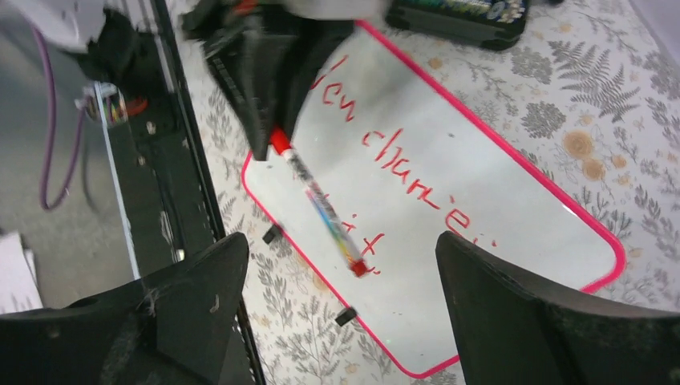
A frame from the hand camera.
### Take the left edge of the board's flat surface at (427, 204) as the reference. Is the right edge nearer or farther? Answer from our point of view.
Nearer

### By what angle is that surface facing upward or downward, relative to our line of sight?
21 degrees downward

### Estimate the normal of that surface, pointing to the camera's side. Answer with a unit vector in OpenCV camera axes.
x=-0.60, y=0.30, z=-0.74

